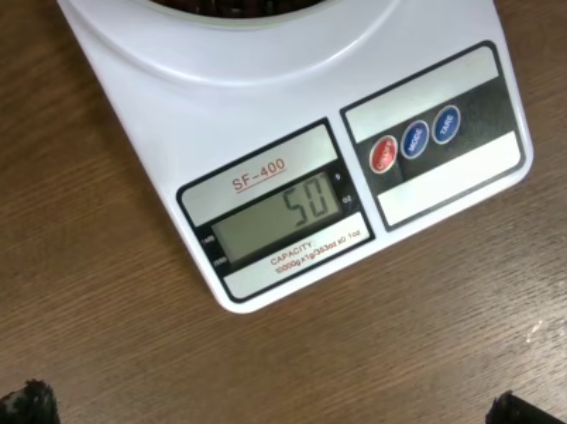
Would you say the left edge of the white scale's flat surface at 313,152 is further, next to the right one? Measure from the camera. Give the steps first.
Normal (right, down, forward): (0.14, 0.19, -0.97)
Result: No

